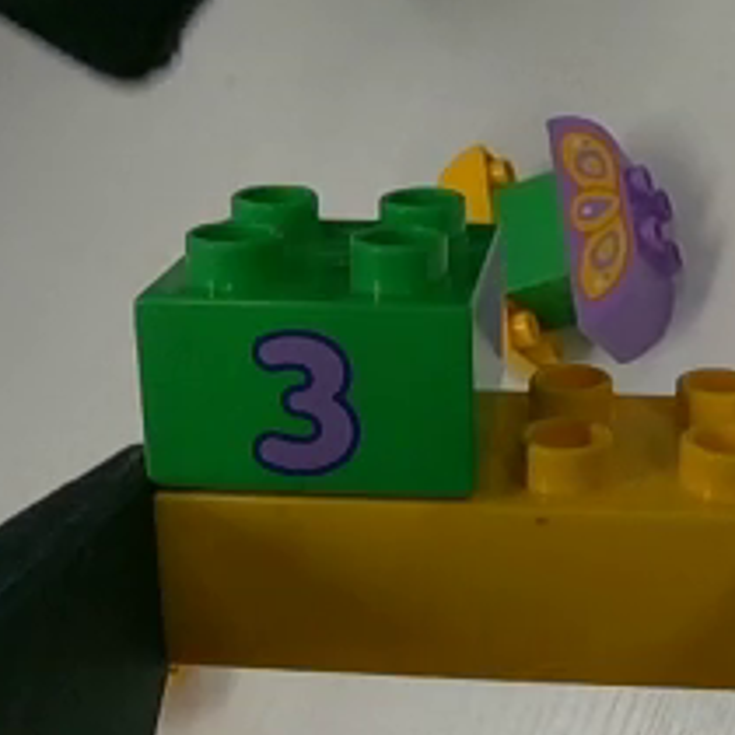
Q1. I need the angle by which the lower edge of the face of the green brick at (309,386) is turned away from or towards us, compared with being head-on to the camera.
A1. Away from us by 21 deg.

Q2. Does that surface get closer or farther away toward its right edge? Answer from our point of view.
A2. Closer.

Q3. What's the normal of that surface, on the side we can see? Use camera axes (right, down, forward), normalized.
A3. [-0.18, 0.34, -0.92]

